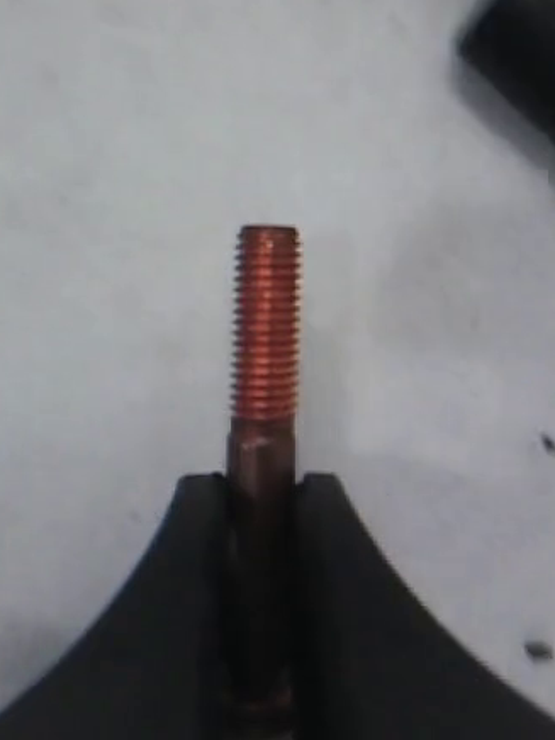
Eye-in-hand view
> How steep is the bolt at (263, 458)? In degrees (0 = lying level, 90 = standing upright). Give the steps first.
Ends: upper (273, 227); lower (252, 719)
Axis, lower to upper (right, down, forward): [0.04, -1.00, -0.02]
Up: [0.06, 0.16, -0.99]
Result: 8 degrees
